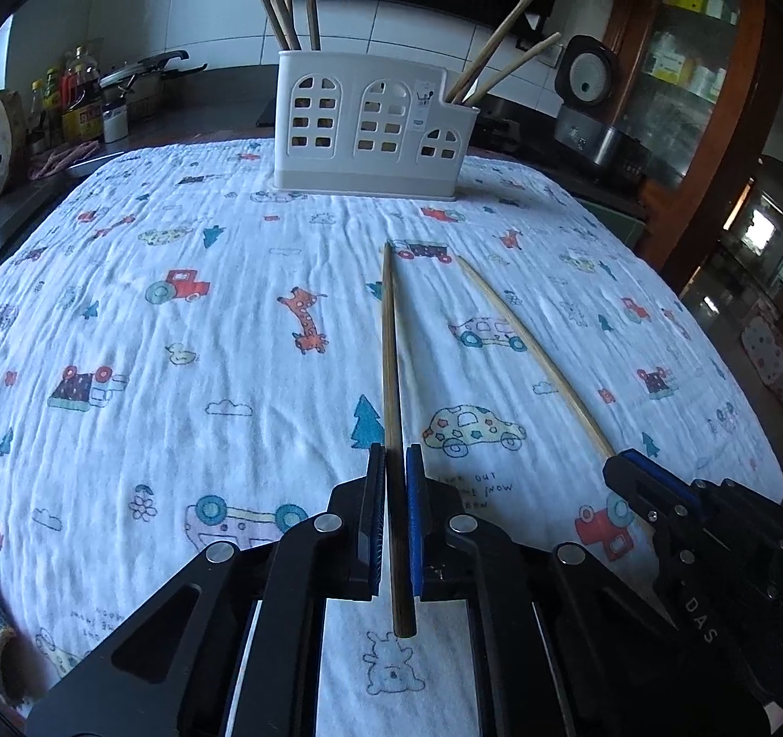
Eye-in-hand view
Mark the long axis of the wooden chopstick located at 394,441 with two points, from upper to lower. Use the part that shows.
385,241 and 404,637

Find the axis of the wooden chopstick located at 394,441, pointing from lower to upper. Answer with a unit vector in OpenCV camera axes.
(-0.03, -0.71, 0.71)

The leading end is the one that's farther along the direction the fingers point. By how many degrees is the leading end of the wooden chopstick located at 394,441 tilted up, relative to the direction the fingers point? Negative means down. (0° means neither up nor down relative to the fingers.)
29

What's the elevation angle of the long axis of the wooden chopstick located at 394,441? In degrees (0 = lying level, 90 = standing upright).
5°

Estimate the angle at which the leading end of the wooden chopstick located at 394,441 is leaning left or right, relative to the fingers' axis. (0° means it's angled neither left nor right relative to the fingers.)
left by 3°

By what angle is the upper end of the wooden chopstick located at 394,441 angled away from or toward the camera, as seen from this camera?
away from the camera by 48°

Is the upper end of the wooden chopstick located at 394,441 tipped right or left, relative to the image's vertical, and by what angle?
left by 3°

